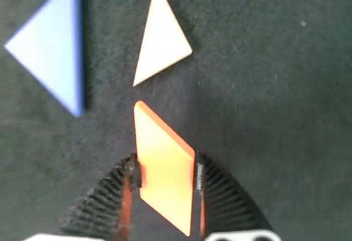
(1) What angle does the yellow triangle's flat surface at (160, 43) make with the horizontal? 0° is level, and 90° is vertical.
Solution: 2 degrees
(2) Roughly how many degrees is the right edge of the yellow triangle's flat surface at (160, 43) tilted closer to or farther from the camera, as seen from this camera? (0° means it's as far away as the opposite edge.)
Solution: 3 degrees closer
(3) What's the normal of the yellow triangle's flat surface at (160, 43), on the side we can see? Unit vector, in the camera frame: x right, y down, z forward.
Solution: [0.00, 0.41, -0.91]
